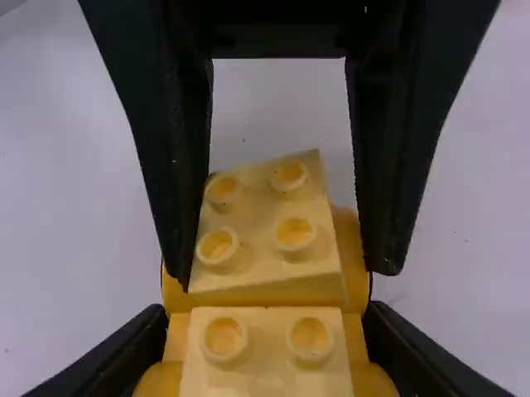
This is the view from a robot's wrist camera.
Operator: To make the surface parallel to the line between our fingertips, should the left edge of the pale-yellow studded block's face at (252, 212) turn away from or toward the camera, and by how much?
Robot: turn it toward the camera by 11°
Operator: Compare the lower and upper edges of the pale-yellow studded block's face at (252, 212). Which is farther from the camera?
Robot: upper
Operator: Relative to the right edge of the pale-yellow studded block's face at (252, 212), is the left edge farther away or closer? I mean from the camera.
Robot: farther away
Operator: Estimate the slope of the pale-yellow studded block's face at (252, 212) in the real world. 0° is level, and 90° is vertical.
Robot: 16°
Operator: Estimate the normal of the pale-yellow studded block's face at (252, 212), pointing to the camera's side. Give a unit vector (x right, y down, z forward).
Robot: (-0.20, -0.50, -0.84)
